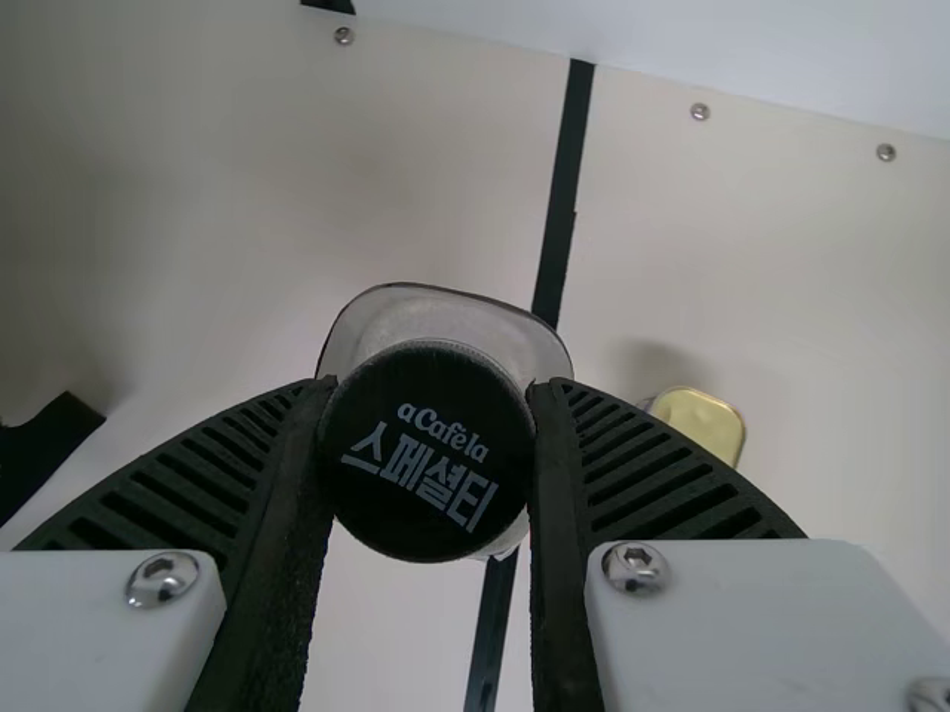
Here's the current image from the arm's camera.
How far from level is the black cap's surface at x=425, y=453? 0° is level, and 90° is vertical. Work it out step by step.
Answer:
Normal (right, down, forward): [-0.04, 0.09, -0.99]
Up: [0.07, -0.17, -0.98]
Result: 16 degrees
